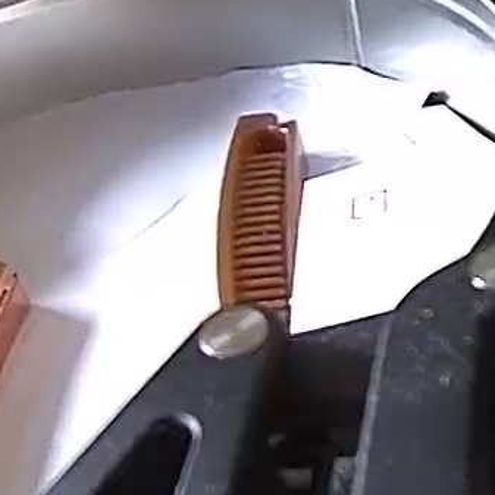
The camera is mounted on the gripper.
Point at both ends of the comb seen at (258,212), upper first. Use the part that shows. (267,114) and (253,311)
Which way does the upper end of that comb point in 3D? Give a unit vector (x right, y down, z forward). (0.08, -0.63, 0.77)
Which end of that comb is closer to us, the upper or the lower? The lower end
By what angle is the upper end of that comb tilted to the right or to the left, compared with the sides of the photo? 4 deg to the right
